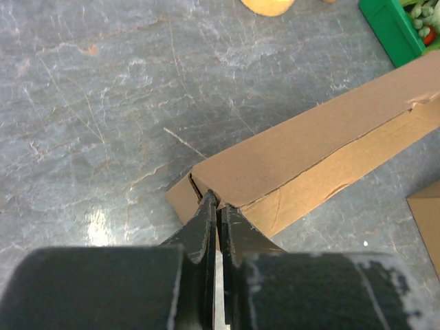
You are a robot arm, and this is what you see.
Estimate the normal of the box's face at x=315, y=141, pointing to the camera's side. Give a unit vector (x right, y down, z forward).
[-0.02, -0.65, -0.76]

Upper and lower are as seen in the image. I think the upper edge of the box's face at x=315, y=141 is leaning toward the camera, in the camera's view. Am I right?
No

